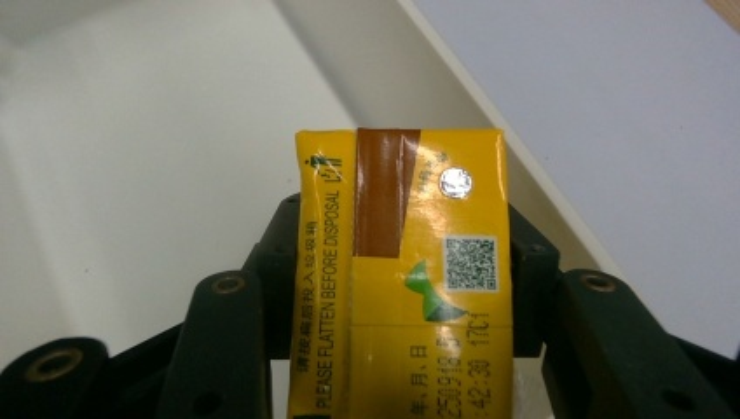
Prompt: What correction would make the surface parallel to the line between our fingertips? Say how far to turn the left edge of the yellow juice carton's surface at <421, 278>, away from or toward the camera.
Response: Turn it 1° toward the camera

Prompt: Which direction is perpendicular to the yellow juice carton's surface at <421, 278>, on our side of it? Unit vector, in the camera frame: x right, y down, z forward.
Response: (-0.01, -0.23, -0.97)

